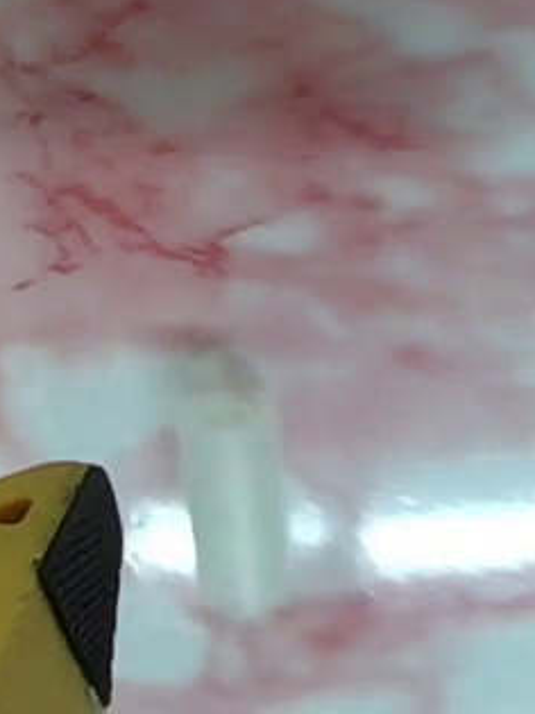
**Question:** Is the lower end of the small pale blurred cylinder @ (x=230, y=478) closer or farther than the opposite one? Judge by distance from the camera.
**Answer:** Farther.

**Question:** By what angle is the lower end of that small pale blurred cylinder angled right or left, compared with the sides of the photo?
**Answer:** 8 degrees right.

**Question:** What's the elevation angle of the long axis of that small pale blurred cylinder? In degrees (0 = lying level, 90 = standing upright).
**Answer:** 0 degrees.

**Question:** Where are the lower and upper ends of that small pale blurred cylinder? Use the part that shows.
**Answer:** (x=251, y=617) and (x=212, y=336)

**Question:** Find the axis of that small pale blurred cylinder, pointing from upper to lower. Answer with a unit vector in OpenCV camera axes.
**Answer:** (0.08, 0.91, 0.41)

